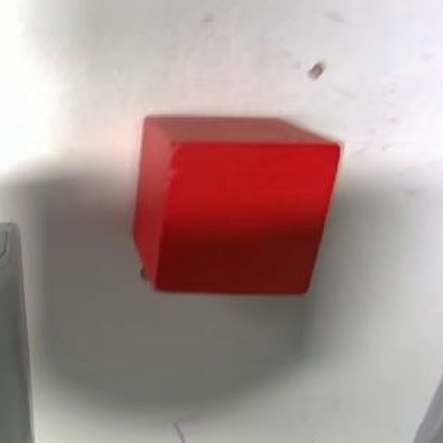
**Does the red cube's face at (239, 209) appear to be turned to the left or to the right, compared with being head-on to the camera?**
right

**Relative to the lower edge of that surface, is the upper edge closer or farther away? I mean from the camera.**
closer

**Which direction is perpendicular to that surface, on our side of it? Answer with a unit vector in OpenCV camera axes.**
[0.27, 0.29, -0.92]

